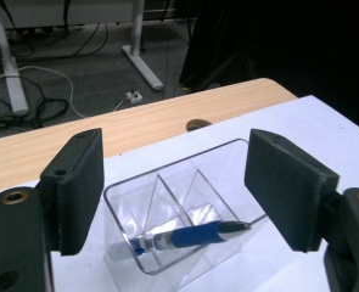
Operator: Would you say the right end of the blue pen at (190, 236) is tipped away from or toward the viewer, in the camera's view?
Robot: Toward
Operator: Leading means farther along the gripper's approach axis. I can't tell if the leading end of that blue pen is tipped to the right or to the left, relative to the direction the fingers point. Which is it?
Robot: Left
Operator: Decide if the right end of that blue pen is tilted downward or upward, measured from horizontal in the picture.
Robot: Up
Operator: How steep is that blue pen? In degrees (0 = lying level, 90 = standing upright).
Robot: 53°
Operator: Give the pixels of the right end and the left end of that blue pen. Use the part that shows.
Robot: (250, 224) and (131, 247)
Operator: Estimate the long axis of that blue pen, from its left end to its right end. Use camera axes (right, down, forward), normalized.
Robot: x=0.68, y=-0.37, z=-0.63
